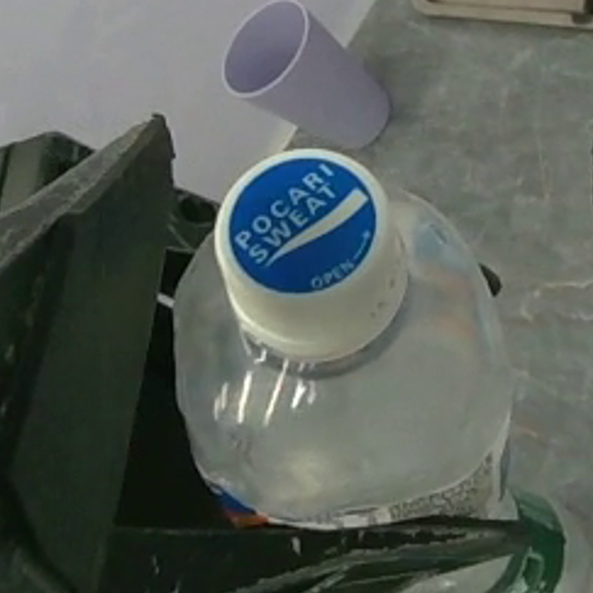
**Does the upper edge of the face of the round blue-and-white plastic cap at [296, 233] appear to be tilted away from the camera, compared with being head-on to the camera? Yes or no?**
Yes

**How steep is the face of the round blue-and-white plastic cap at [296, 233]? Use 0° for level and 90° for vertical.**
34°

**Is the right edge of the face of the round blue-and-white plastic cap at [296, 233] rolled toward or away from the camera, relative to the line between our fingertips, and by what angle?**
0°

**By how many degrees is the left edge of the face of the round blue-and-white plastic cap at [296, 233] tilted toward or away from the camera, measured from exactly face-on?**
Away by 6°

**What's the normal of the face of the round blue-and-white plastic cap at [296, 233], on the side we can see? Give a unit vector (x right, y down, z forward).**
(-0.10, -0.36, -0.93)

